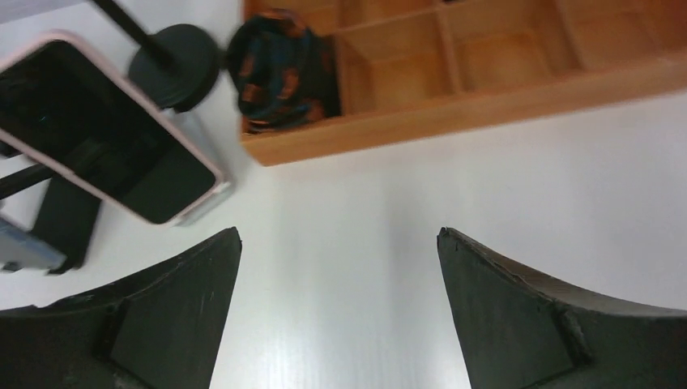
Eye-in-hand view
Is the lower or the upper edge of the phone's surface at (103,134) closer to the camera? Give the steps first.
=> Normal (right, down, forward): x=0.49, y=0.58, z=-0.65
Result: upper
